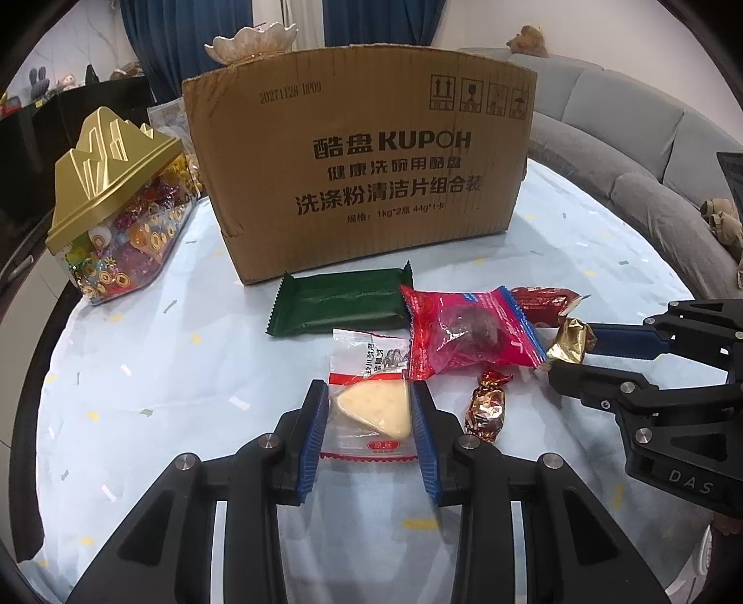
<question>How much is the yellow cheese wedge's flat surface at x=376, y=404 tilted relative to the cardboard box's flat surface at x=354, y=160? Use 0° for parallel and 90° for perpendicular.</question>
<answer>85 degrees</answer>
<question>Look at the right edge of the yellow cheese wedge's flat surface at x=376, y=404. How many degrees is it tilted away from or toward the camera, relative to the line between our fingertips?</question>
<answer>2 degrees toward</answer>
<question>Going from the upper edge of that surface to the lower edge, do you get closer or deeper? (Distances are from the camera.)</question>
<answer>closer</answer>
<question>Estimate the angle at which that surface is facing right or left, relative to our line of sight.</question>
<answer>0 degrees</answer>
